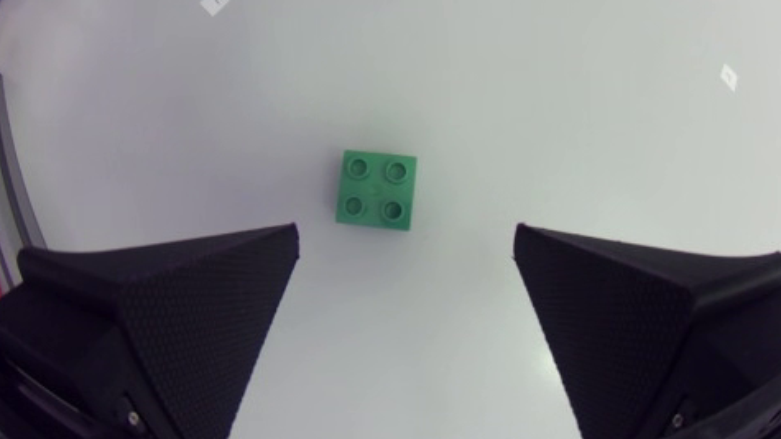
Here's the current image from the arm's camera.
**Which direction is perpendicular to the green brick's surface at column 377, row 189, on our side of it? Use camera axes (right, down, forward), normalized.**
(-0.08, -0.01, -1.00)

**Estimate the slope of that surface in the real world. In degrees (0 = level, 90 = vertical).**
1 deg

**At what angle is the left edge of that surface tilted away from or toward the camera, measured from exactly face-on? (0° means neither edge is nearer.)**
away by 6 deg

